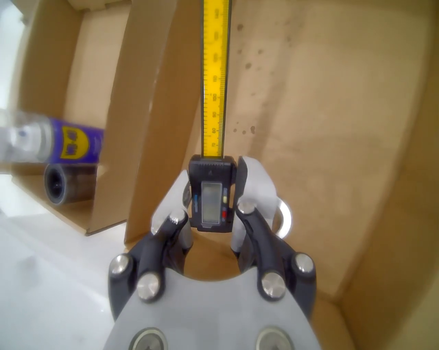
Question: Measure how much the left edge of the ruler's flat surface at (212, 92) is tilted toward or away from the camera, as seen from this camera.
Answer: 4 deg away from the camera

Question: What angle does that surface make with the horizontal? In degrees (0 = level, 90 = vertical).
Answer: 28 deg

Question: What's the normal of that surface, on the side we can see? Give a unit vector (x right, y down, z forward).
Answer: x=-0.04, y=0.45, z=-0.89

